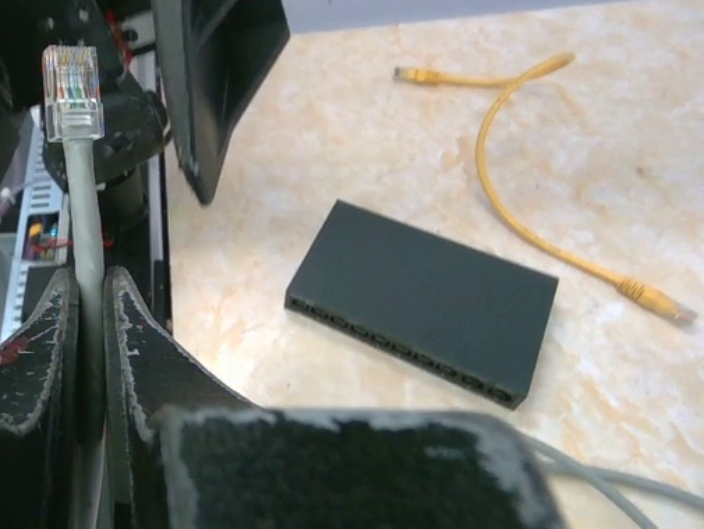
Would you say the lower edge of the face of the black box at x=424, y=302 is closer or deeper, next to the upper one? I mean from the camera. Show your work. Normal (right, down, forward): [0.15, -0.56, -0.82]
Result: closer
